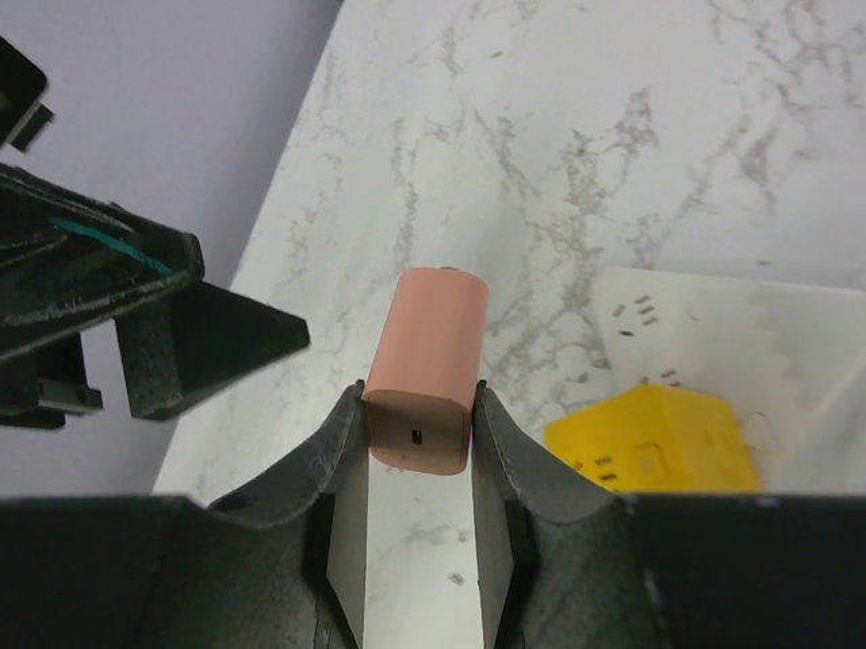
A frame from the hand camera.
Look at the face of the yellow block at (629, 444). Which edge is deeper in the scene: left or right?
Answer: the left edge
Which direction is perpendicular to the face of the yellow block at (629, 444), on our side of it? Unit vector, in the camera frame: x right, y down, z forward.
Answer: (-0.79, -0.19, -0.58)
